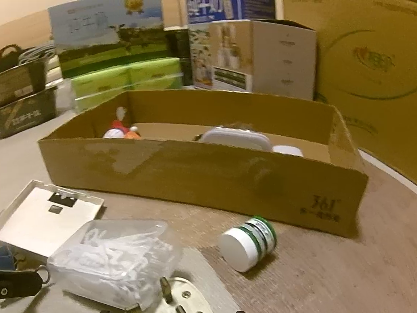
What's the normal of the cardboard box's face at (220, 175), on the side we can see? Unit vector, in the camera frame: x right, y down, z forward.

[-0.27, 0.44, -0.86]

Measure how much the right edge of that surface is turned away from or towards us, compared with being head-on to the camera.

towards by 16°

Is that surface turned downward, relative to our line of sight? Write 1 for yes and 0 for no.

1

